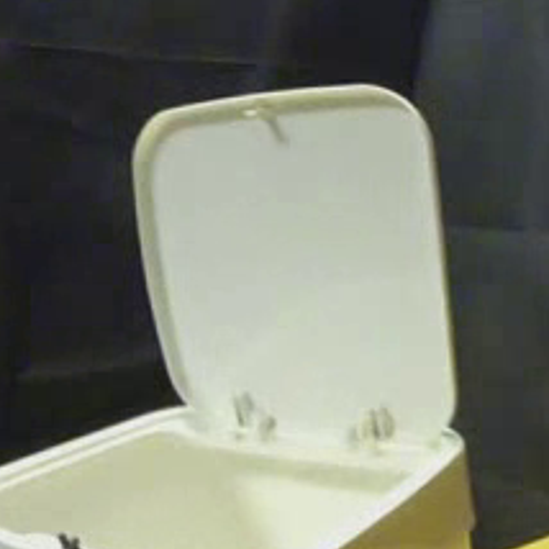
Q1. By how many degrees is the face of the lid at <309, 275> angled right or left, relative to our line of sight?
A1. Left by 37°.

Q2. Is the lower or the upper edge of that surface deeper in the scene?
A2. Lower.

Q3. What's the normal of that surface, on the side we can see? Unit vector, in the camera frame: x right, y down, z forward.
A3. (-0.62, 0.20, -0.76)

